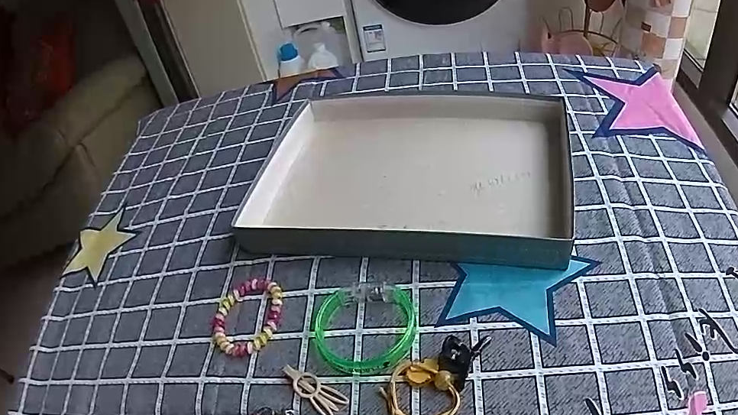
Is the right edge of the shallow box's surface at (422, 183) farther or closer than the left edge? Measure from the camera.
Closer
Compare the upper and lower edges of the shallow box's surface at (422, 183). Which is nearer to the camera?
Lower
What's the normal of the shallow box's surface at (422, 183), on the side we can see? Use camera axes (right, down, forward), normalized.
x=-0.21, y=-0.71, z=-0.67
